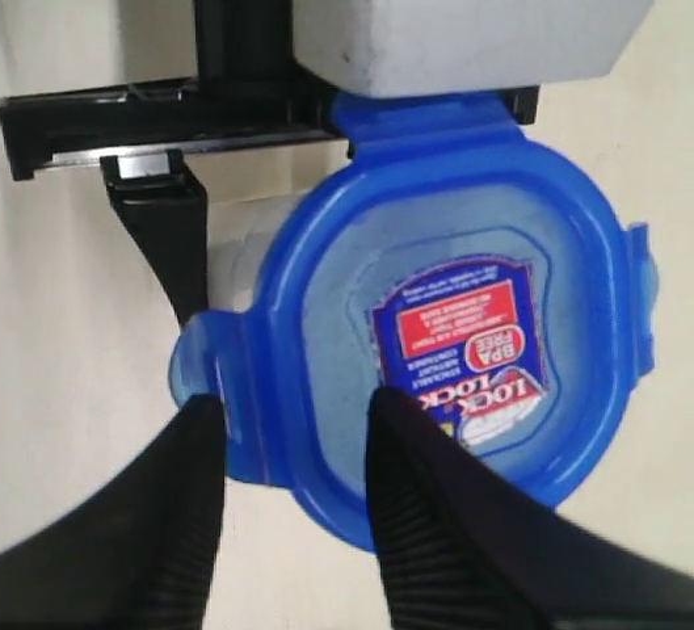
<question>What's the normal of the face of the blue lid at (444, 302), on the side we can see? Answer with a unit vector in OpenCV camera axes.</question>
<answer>x=0.38, y=0.18, z=-0.91</answer>
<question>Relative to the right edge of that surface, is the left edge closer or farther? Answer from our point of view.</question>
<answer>Closer</answer>
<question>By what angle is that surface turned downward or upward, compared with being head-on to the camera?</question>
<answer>11° downward</answer>
